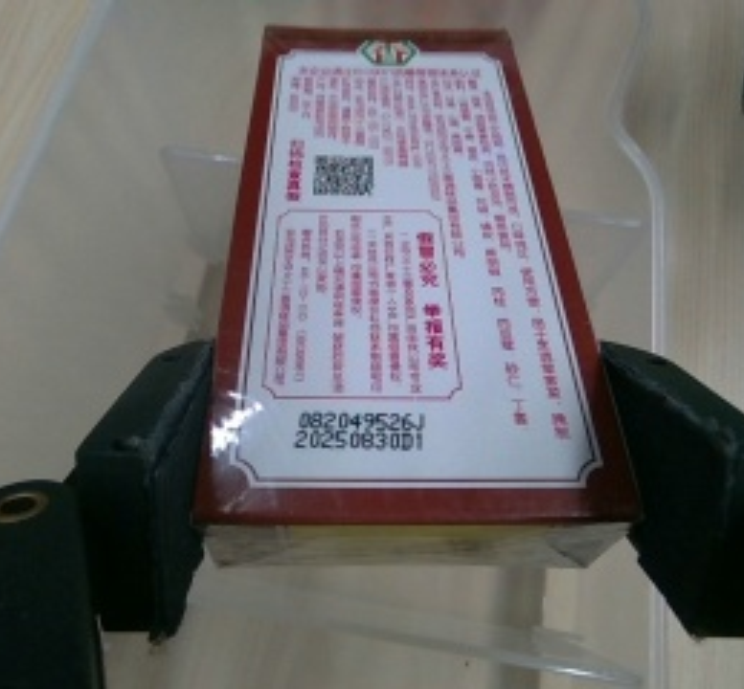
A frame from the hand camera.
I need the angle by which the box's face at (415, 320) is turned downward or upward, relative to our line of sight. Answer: upward by 35 degrees
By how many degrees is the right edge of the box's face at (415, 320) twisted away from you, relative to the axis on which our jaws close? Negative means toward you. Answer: 0
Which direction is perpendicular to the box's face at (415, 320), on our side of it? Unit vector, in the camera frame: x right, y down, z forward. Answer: x=0.04, y=-0.55, z=-0.84
